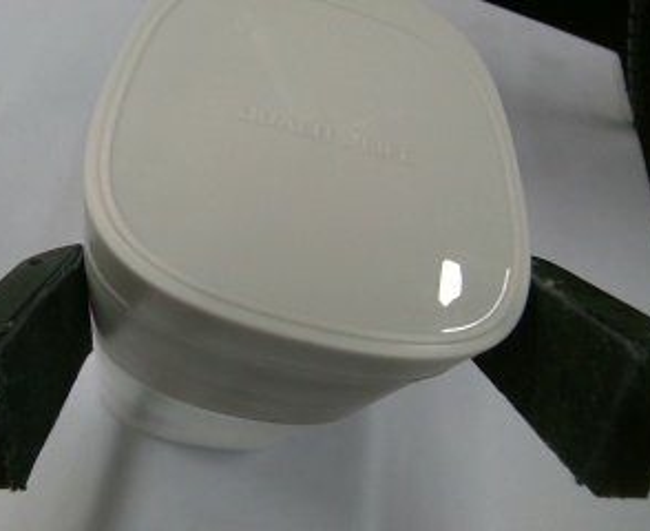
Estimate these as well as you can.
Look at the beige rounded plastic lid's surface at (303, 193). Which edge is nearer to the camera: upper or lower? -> The lower edge.
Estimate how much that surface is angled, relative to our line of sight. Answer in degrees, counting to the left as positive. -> -20
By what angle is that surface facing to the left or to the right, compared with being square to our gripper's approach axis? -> To the right by 13°.
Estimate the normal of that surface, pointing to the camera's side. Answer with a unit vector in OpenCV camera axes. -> (0.34, -0.40, -0.85)
